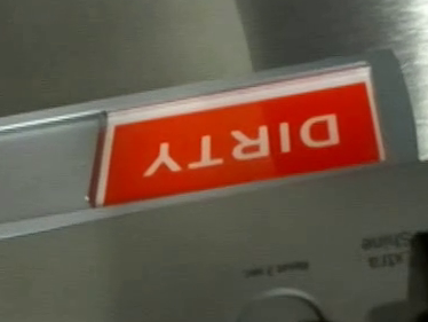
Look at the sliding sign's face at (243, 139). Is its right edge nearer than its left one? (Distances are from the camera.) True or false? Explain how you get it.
Normal (right, down, forward): [-0.21, -0.73, -0.66]
Result: True
